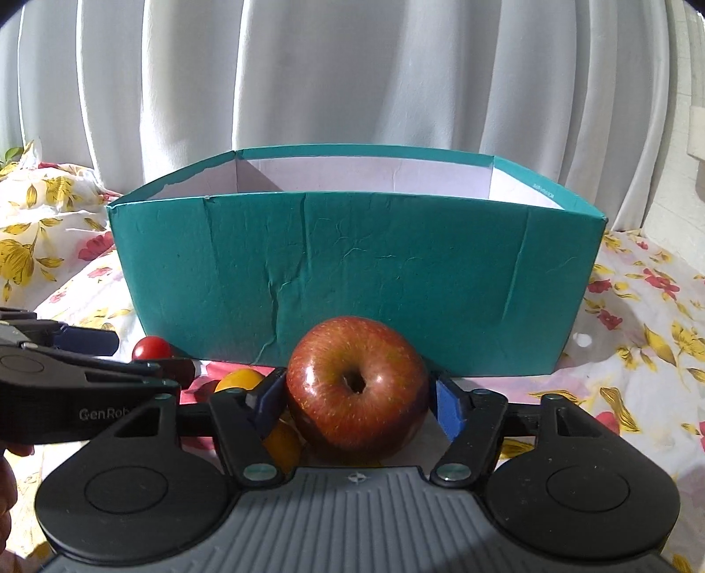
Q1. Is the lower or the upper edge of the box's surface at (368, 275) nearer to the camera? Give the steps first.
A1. Normal (right, down, forward): [-0.07, 0.52, -0.85]
Result: the upper edge

